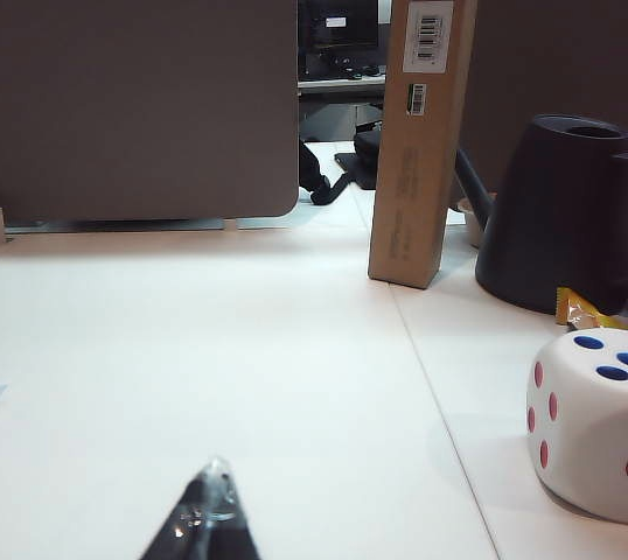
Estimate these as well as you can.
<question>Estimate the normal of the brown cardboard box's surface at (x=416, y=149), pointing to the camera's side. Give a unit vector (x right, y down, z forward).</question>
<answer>[-0.43, 0.35, -0.83]</answer>
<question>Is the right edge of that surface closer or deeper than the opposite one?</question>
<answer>Closer.</answer>
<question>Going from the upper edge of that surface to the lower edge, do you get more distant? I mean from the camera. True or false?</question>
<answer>True.</answer>
